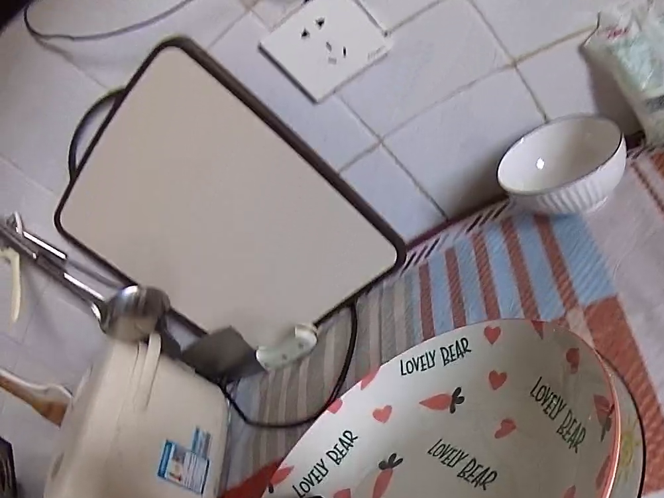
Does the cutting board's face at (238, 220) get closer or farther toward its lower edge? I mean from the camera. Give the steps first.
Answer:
Normal (right, down, forward): [-0.15, 0.54, -0.83]
Result: farther
